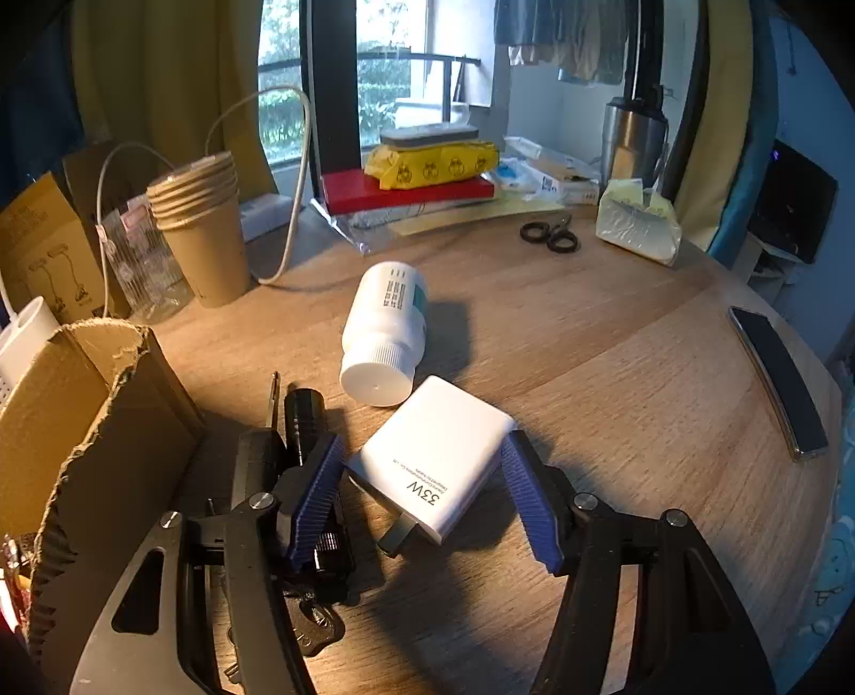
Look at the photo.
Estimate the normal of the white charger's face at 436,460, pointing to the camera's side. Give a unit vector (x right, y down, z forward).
x=-0.01, y=-0.68, z=-0.74
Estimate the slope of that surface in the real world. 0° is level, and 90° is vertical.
2°
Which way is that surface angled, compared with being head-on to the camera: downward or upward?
Up
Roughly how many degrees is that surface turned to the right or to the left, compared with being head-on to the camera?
1° right
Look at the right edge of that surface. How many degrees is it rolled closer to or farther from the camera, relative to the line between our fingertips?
1° closer
